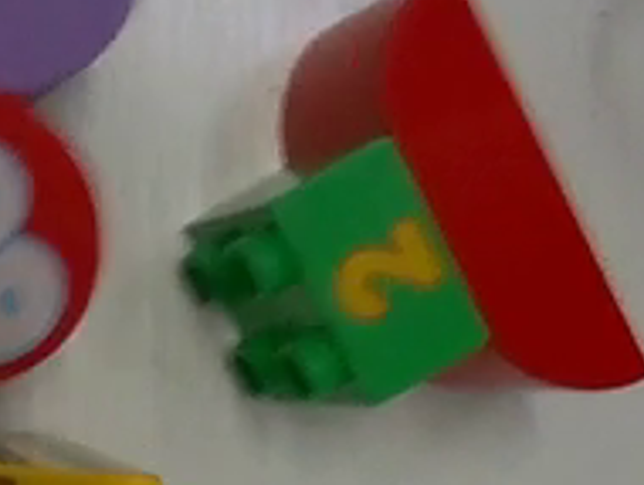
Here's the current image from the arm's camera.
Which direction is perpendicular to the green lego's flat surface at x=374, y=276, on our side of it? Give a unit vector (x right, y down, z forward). (0.39, -0.05, -0.92)
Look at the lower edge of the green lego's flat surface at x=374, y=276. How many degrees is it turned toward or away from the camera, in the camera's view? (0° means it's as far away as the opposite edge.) 2° toward the camera
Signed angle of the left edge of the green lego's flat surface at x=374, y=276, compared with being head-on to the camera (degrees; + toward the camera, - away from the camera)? 25
